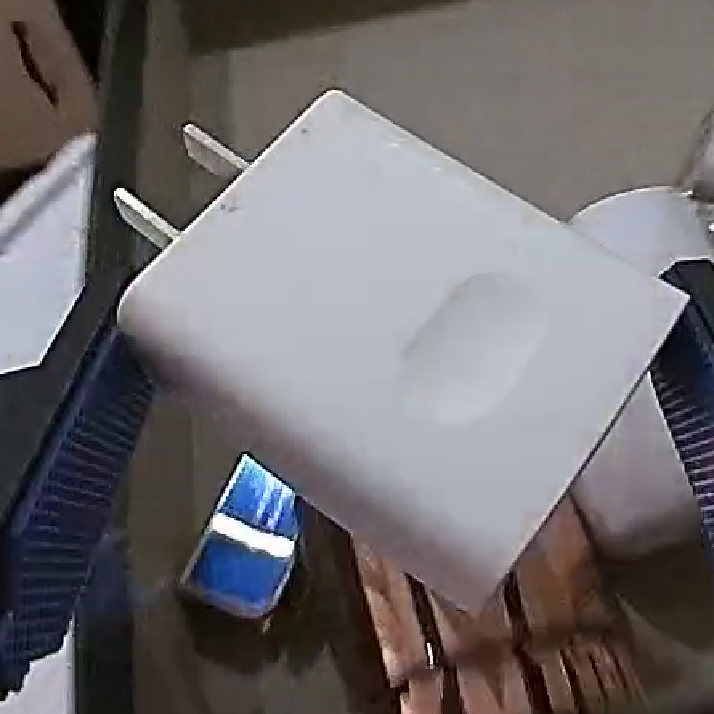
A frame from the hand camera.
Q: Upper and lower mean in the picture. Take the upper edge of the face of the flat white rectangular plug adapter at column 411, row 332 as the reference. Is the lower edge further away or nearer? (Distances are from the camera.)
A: Nearer.
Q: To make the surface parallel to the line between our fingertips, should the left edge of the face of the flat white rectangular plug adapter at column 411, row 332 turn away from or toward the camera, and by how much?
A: Turn it 2 degrees toward the camera.
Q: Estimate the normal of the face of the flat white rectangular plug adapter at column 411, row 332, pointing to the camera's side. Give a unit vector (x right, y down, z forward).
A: (-0.05, -0.36, -0.93)
